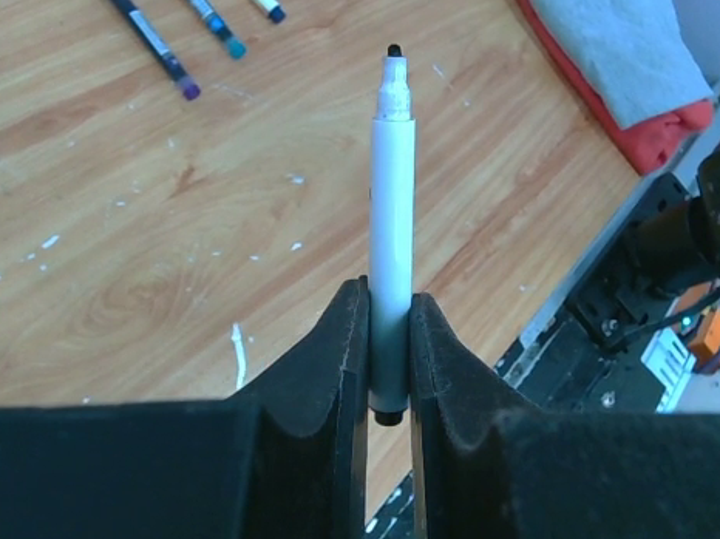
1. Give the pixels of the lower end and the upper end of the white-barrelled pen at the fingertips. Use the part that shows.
389,425 and 396,45
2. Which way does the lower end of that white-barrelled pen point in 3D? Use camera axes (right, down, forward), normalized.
(-0.01, 0.97, 0.25)
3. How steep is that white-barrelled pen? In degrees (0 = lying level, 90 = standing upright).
30 degrees.
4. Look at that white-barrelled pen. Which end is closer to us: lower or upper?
Upper.
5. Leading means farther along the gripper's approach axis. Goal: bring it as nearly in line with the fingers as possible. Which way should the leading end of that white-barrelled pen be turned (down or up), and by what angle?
Turn it 51 degrees down.
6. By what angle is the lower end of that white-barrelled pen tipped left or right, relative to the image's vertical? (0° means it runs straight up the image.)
1 degree left.
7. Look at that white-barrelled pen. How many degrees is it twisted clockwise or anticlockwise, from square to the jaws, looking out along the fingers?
0 degrees.
